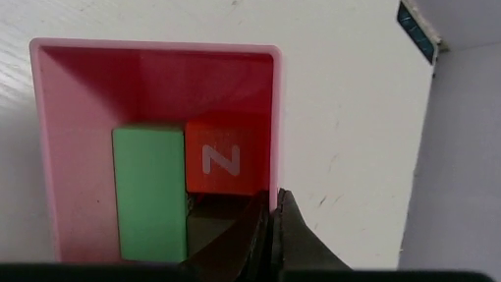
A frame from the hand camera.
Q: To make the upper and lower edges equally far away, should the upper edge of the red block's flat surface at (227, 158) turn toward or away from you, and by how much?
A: Turn it 13° away from me.
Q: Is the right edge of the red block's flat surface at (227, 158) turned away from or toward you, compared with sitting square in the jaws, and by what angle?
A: 0°.
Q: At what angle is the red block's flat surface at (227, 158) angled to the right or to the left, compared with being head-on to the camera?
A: 10° to the left.
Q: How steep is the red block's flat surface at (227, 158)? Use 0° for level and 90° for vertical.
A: 47°.
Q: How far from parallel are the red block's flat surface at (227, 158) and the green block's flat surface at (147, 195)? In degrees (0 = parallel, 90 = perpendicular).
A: 3°.
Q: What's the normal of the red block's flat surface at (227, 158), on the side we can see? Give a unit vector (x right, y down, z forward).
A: (-0.11, 0.18, -0.98)
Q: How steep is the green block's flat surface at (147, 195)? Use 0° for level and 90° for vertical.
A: 47°.
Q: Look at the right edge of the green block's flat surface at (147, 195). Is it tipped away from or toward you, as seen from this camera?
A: Toward me.
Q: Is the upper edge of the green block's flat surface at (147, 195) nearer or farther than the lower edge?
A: Nearer.
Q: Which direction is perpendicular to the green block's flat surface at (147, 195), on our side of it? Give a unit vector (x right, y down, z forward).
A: (-0.12, 0.14, -0.98)
